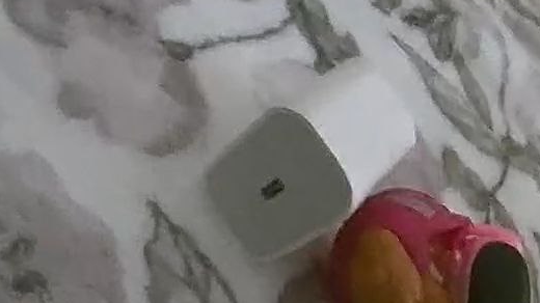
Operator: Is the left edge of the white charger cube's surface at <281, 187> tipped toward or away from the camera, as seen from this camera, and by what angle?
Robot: 38 deg away from the camera
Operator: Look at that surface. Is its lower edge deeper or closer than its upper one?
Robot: deeper
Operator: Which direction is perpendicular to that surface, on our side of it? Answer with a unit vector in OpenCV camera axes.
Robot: [-0.57, 0.38, -0.73]
